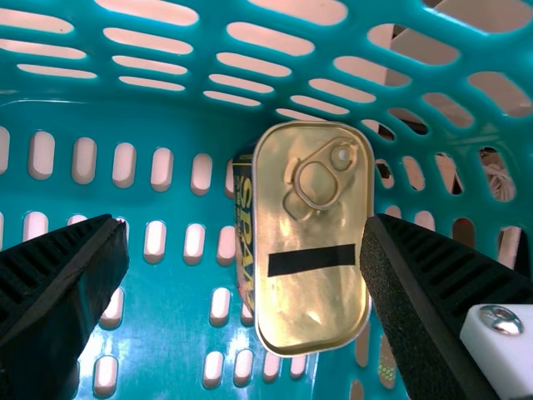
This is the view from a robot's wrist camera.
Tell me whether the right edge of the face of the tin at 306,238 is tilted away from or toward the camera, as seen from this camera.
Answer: Away from the camera.
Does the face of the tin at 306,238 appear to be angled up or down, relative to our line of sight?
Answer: Down.
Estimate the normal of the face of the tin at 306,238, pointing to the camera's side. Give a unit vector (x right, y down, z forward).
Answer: (0.28, 0.10, -0.96)
